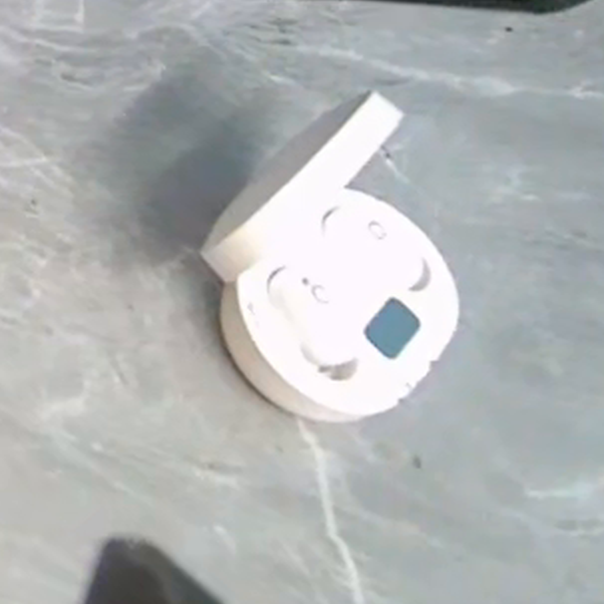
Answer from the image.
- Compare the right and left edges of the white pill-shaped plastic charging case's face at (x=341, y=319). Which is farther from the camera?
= The right edge.
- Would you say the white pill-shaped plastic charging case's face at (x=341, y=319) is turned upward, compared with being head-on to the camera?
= Yes.
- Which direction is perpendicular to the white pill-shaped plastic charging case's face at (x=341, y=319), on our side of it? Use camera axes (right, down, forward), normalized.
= (0.62, -0.19, -0.76)
